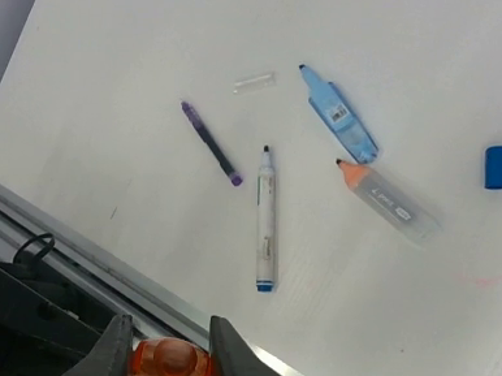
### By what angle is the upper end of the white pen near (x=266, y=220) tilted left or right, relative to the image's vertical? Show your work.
Ends: upper (x=267, y=146); lower (x=264, y=292)
Result: 1 deg right.

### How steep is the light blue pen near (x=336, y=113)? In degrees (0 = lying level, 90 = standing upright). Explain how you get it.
Ends: lower (x=371, y=161); upper (x=300, y=64)
Axis, upper to lower (right, down, forward): x=0.47, y=0.78, z=-0.42
Up: x=-0.38, y=-0.24, z=-0.89
Result: 0 deg.

